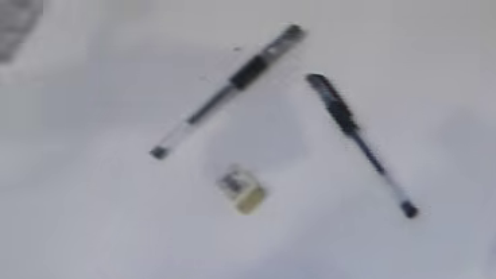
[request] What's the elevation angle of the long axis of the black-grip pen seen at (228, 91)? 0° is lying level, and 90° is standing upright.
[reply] 3 degrees.
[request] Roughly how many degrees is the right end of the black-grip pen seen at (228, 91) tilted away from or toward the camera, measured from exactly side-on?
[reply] Toward the camera by 3 degrees.
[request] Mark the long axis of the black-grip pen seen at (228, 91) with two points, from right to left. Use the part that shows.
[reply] (301, 27) and (153, 156)
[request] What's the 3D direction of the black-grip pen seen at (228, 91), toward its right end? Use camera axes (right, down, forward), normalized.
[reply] [0.75, -0.66, -0.07]
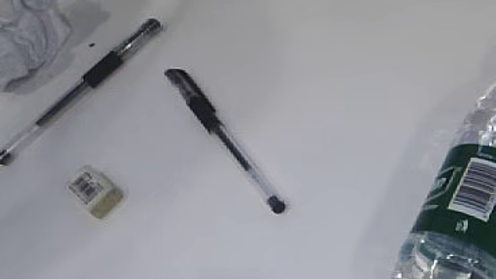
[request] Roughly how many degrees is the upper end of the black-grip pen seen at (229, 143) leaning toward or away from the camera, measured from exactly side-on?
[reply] Away from the camera by 41 degrees.
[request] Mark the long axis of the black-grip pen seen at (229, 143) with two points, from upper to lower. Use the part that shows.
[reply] (170, 68) and (283, 211)
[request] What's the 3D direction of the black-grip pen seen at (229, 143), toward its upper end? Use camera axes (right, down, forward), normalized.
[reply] [-0.47, -0.60, 0.64]
